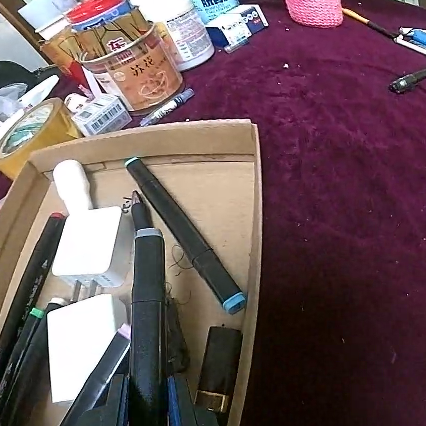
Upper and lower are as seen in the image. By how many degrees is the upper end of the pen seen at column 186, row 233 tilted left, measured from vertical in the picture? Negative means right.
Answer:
36
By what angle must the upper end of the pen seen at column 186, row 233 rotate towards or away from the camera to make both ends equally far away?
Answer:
turn it 39° towards the camera
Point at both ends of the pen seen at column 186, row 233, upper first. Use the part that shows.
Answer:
column 129, row 159 and column 239, row 311
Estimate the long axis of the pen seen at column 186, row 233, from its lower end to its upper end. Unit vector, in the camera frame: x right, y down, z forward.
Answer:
x=-0.52, y=-0.63, z=0.58
